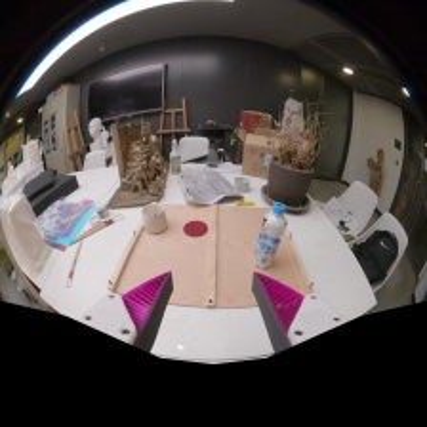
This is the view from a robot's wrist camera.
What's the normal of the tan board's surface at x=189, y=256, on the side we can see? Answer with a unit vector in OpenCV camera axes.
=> x=0.03, y=-0.82, z=-0.57
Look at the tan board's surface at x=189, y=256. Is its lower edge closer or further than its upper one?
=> Closer
